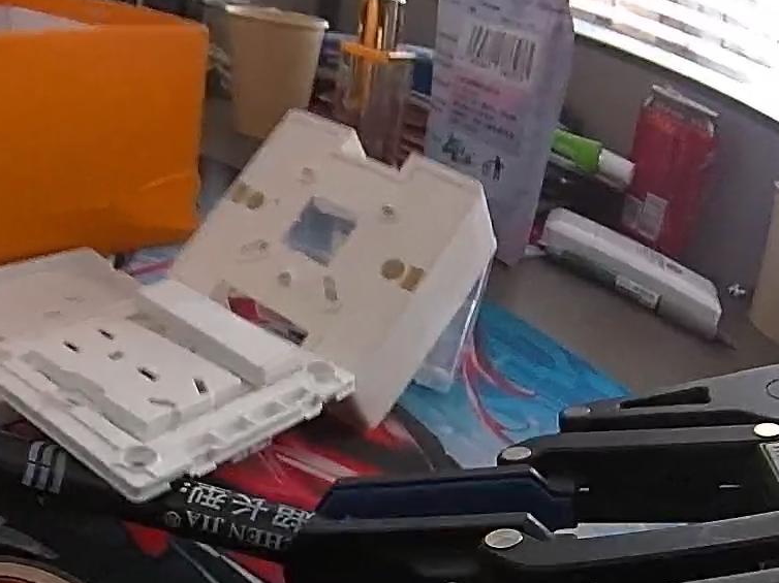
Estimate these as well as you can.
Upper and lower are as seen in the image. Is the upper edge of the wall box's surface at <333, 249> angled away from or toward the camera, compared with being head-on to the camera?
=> Away
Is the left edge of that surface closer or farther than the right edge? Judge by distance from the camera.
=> Farther
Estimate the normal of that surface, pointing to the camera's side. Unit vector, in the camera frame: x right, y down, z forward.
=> (-0.20, -0.45, -0.87)
